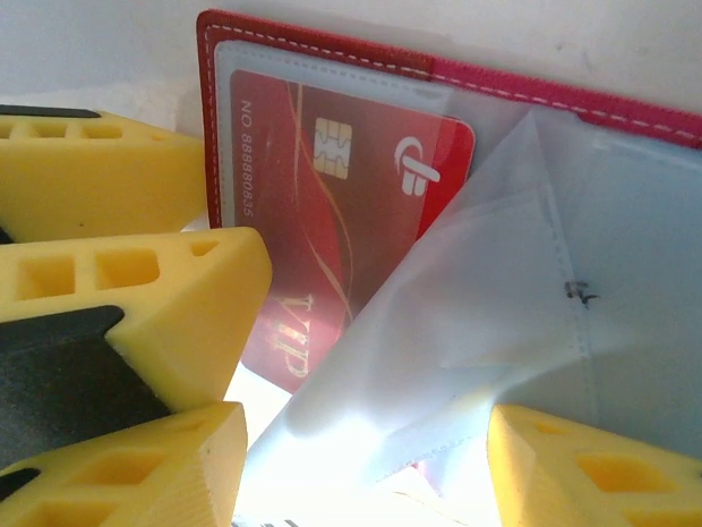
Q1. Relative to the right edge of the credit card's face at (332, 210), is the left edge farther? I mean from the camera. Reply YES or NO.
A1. YES

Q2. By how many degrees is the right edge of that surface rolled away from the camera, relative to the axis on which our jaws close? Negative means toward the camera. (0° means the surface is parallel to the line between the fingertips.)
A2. -31

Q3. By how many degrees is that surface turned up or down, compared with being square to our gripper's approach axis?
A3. 0 degrees.

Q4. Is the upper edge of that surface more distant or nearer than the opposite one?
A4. Nearer.

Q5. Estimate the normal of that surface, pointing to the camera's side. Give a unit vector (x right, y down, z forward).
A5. x=-0.54, y=0.39, z=-0.75

